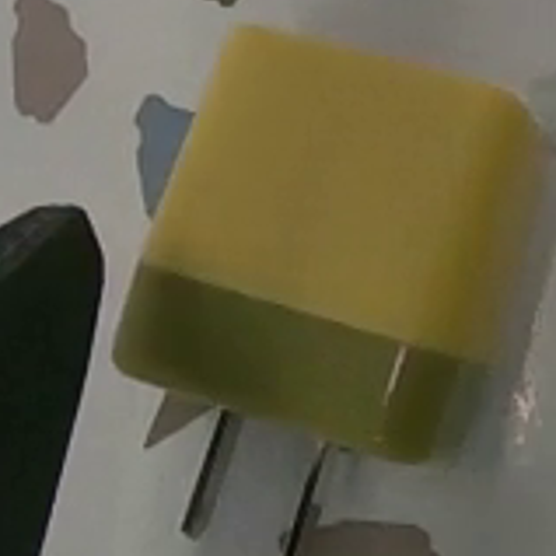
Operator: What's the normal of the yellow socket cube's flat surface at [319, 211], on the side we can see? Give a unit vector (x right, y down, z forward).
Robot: x=-0.29, y=-0.14, z=-0.95
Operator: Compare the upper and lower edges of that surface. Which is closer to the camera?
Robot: The lower edge.
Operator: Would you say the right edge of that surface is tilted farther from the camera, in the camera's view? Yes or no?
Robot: No.
